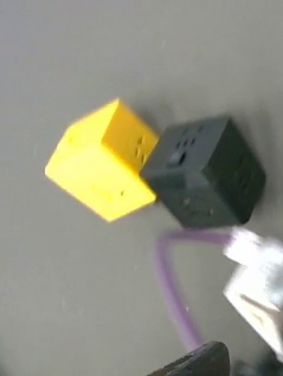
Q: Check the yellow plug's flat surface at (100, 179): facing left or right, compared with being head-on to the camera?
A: left
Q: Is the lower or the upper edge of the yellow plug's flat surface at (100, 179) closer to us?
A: the upper edge
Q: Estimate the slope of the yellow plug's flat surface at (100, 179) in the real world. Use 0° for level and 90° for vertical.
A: 47 degrees
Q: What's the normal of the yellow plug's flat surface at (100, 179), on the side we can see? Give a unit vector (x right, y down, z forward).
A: [-0.27, 0.66, -0.70]
